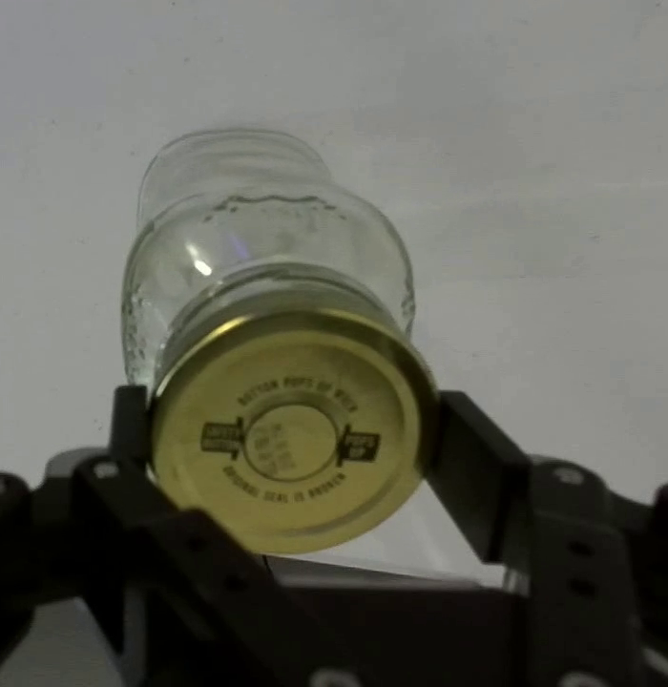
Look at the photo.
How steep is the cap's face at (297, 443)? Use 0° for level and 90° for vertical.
7 deg
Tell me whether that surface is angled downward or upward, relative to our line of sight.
down
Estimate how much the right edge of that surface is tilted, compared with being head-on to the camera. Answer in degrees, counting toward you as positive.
-13
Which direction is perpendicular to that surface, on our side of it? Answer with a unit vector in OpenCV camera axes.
(0.25, 0.32, -0.91)
